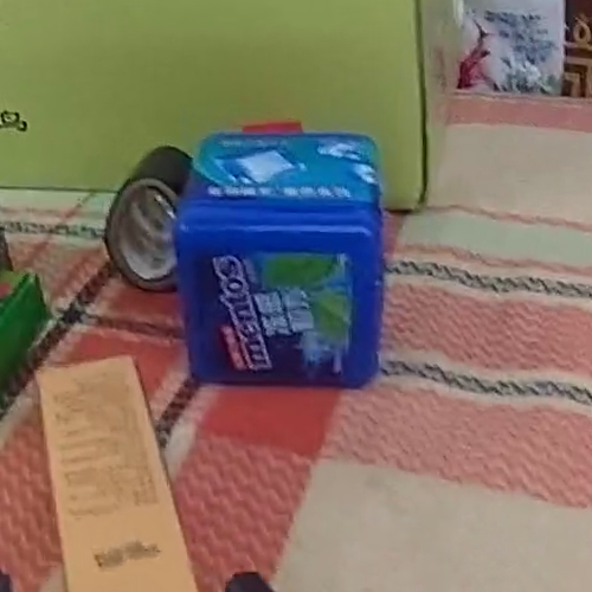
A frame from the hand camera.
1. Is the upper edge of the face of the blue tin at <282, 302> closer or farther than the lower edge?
closer
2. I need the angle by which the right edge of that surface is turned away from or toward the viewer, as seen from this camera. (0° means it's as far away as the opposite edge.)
toward the viewer by 4°
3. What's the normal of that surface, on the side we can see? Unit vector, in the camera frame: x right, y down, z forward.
x=-0.05, y=0.57, z=-0.82
